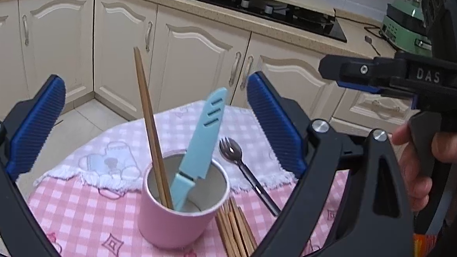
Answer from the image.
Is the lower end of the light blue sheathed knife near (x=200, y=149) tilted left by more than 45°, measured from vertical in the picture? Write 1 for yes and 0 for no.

0

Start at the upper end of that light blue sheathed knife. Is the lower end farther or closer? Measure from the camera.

farther

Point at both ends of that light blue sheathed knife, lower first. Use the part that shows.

(x=172, y=209) and (x=223, y=87)

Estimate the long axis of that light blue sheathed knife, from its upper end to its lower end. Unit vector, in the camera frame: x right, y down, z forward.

[-0.32, 0.94, 0.09]

